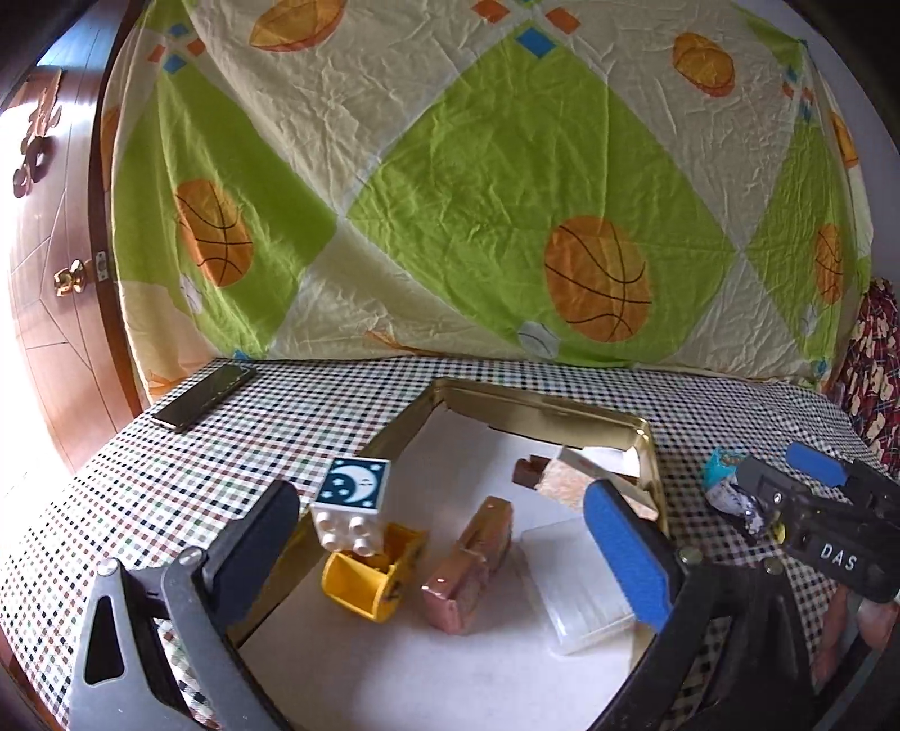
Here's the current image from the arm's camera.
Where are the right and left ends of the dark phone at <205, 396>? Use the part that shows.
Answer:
<252, 362> and <160, 432>
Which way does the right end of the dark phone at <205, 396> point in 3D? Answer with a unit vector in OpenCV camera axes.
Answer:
[0.23, -0.43, 0.87]
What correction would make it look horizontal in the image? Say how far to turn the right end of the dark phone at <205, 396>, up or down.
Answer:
turn it 37 degrees down
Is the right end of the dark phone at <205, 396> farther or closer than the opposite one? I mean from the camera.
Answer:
farther
